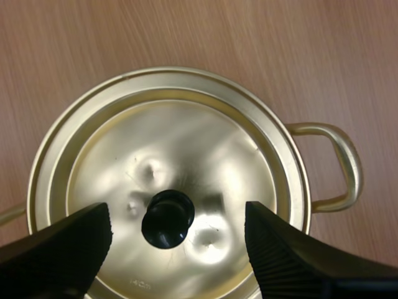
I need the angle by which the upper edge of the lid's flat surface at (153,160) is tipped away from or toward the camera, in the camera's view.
toward by 4 deg
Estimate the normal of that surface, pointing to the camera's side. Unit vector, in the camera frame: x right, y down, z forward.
[-0.06, 0.02, -1.00]
